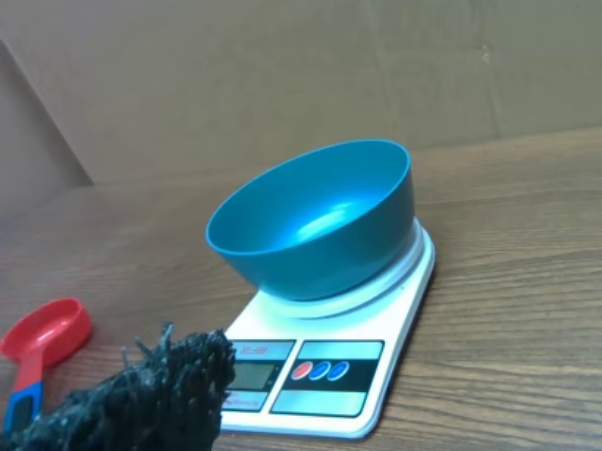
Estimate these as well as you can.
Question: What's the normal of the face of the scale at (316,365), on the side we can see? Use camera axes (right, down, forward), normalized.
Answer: [-0.42, -0.75, -0.51]

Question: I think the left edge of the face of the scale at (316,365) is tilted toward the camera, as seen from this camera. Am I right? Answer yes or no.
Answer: No.

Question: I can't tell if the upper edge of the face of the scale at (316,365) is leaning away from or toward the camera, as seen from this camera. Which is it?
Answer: Away.

